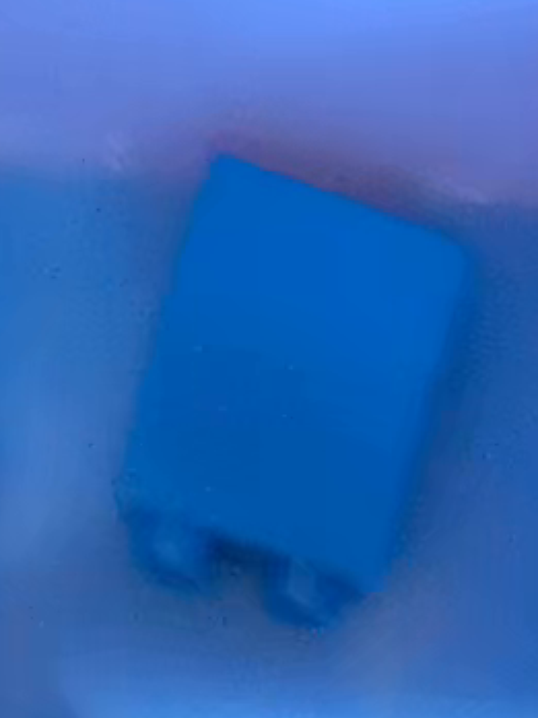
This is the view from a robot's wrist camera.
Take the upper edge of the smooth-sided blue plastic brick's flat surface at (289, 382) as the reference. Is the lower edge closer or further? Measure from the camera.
Closer.
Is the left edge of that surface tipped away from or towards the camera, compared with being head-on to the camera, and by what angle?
Towards by 4 deg.
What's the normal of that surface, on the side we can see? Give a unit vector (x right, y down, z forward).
(0.05, -0.23, -0.97)
